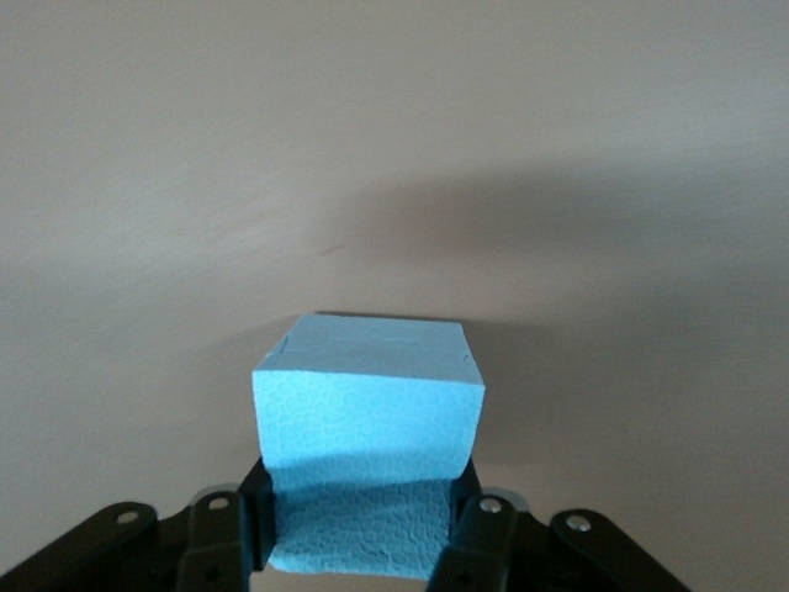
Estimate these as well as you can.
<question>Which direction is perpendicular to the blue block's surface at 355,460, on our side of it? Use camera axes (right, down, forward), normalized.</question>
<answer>x=-0.02, y=0.27, z=-0.96</answer>
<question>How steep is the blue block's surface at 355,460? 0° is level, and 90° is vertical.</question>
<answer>7°</answer>
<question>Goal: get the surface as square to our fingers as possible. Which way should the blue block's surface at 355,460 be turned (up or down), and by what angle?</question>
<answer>Turn it 11° up</answer>
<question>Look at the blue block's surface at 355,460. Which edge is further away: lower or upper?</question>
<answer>Lower</answer>
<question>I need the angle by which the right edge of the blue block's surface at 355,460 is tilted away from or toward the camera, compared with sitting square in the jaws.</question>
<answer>1° toward</answer>
